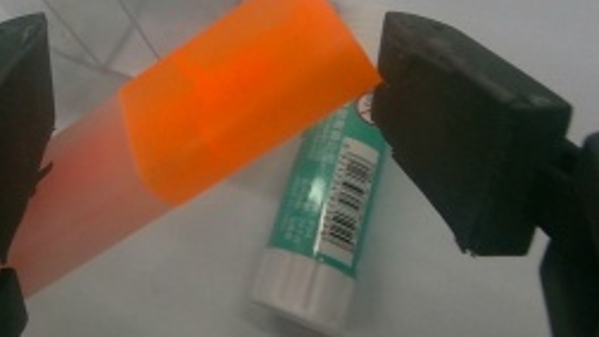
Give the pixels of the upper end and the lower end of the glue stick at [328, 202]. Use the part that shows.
[365, 94] and [289, 316]
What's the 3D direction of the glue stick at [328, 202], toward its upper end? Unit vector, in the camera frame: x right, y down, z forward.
x=0.35, y=-0.89, z=0.28
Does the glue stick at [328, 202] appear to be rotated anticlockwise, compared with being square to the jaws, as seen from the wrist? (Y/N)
N
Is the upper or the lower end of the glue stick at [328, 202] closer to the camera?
Lower
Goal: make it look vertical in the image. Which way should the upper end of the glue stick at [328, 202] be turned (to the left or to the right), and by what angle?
Turn it 19 degrees left
